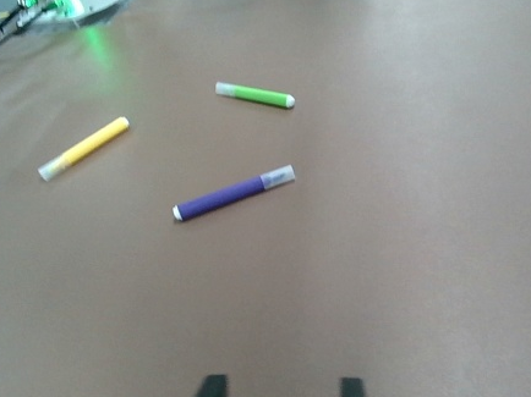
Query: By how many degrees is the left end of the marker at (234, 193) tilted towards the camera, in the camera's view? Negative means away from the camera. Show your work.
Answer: Ends: left (173, 215); right (293, 171)
Axis, right to left (right, down, forward): x=-0.93, y=0.35, z=-0.11
Result: 3
